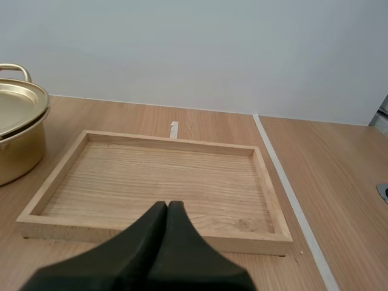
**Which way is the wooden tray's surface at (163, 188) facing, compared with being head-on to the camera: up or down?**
up

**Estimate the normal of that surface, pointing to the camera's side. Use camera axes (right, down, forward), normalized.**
(0.11, -0.81, -0.58)

